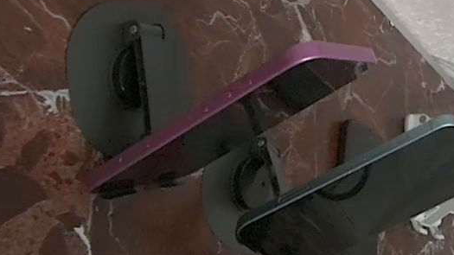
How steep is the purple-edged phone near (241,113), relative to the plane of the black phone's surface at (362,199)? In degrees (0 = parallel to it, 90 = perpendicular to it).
5°
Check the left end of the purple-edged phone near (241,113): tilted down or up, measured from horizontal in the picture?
down
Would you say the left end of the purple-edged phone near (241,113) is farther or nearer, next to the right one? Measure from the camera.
farther
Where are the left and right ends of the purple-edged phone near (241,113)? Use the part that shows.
(92,196) and (368,42)
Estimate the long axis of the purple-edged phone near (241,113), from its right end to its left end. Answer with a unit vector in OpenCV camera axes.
[-0.74, 0.39, 0.54]
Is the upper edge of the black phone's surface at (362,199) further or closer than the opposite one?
closer
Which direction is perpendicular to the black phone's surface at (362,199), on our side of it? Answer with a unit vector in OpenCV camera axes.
[0.04, 0.75, -0.66]
